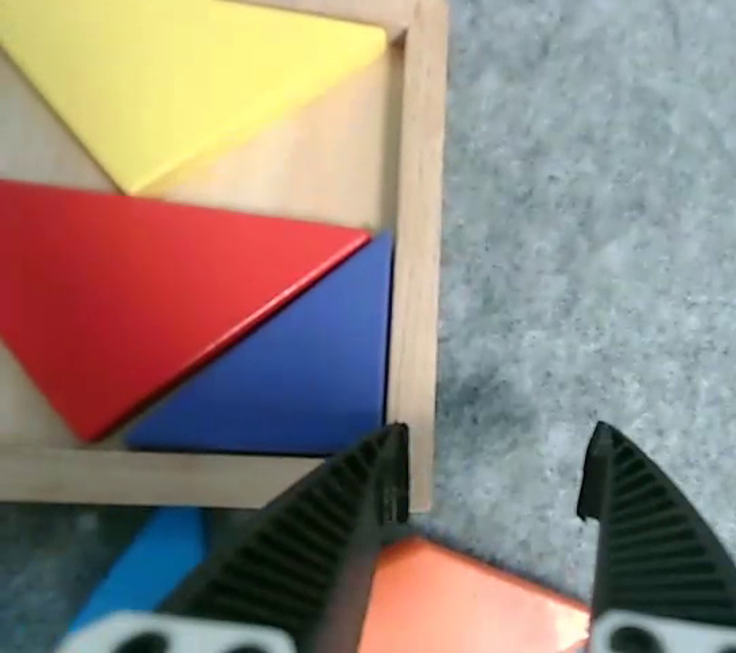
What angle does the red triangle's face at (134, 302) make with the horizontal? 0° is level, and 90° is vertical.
1°
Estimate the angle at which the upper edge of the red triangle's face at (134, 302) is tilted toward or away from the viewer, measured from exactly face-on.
13° away from the viewer
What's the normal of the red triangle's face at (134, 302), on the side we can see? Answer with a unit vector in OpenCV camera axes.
x=0.06, y=-0.19, z=-0.98
